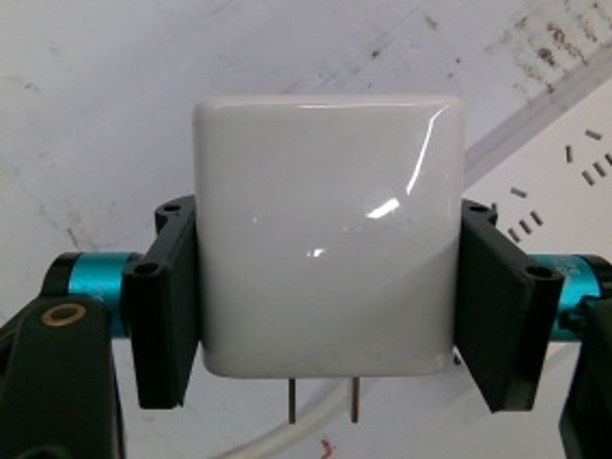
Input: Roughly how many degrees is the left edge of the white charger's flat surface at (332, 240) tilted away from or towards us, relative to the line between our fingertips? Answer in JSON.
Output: {"direction": "none", "degrees": 0}
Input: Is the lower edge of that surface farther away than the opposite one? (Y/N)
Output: Y
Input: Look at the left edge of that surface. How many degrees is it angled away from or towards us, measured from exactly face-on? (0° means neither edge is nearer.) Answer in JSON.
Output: {"direction": "towards", "degrees": 6}
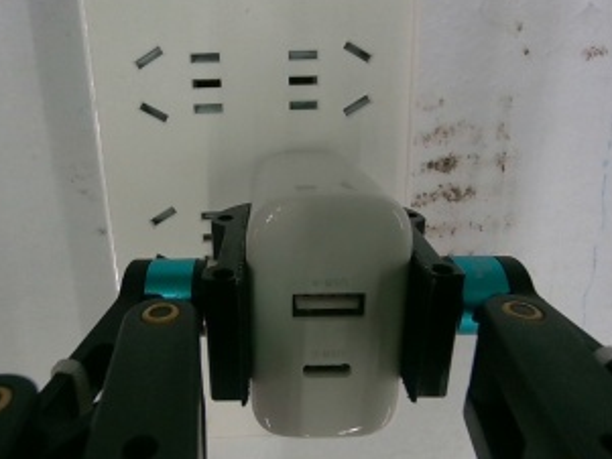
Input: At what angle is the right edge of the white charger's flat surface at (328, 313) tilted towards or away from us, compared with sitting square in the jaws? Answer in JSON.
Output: {"direction": "away", "degrees": 1}
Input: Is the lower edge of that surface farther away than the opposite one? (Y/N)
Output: Y
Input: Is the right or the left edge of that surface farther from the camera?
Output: Right
